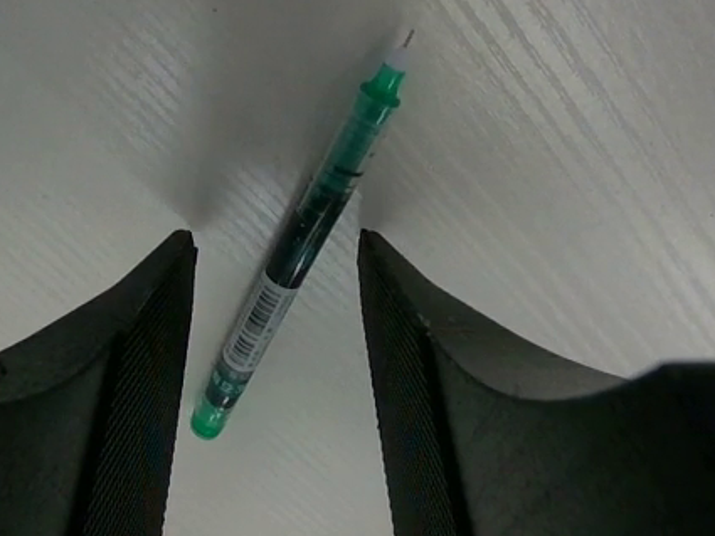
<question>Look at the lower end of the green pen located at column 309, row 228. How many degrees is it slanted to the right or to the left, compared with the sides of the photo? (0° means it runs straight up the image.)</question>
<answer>Left by 28 deg</answer>
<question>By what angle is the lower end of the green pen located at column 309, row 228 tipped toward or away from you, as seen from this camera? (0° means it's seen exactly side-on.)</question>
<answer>Away by 36 deg</answer>
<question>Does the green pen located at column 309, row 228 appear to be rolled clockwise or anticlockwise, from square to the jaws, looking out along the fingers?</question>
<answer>Clockwise</answer>
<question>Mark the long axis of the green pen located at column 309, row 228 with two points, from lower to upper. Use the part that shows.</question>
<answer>column 197, row 435 and column 415, row 32</answer>
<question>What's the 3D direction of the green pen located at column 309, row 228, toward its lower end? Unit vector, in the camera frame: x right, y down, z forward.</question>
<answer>x=-0.44, y=0.72, z=0.53</answer>
